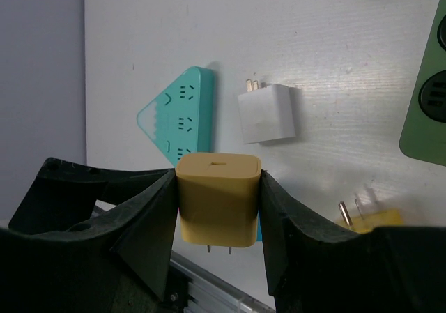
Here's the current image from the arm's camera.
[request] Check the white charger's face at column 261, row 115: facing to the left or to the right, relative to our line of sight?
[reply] left
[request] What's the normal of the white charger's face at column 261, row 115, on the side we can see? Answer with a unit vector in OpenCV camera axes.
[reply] [-0.66, 0.09, -0.75]
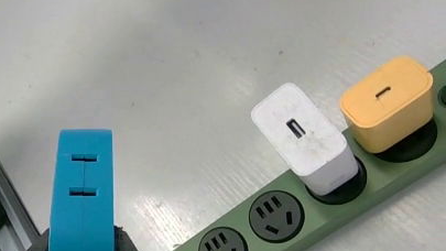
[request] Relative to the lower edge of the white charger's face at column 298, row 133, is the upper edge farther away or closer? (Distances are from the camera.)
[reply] farther away
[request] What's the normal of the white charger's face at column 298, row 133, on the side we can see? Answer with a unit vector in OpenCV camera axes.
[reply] [-0.37, -0.33, -0.87]
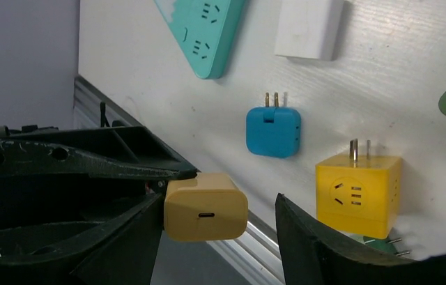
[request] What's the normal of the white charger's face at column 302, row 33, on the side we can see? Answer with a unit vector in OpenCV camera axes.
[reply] [-0.65, 0.15, -0.74]
